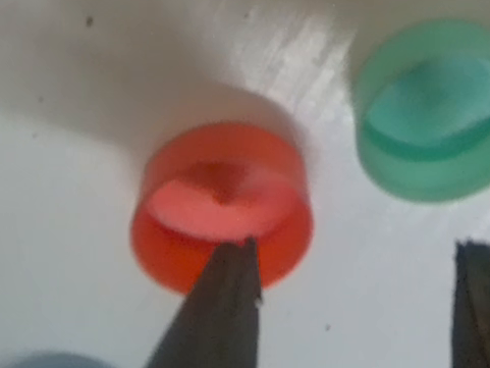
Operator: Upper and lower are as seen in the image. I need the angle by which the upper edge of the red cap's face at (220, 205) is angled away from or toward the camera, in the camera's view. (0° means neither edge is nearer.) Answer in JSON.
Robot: {"direction": "toward", "degrees": 47}
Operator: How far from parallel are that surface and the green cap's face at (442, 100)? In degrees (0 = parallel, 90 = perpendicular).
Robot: 1 degree
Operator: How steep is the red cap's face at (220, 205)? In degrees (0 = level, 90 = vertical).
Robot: 1 degree
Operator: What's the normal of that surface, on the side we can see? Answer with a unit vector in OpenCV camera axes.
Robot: x=0.01, y=0.72, z=-0.70
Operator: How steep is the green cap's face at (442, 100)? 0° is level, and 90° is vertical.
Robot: 1 degree
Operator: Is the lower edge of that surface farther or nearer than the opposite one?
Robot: Farther
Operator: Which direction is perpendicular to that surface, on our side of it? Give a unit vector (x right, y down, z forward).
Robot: x=0.00, y=0.72, z=-0.69
